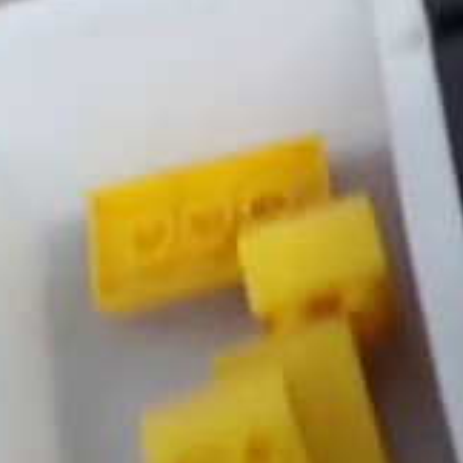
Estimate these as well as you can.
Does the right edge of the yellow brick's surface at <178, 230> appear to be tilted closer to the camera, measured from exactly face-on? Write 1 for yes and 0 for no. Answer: 1
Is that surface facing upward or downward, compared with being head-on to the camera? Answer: Up.
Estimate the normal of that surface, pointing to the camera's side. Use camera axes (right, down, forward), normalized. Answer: (-0.17, -0.43, -0.89)
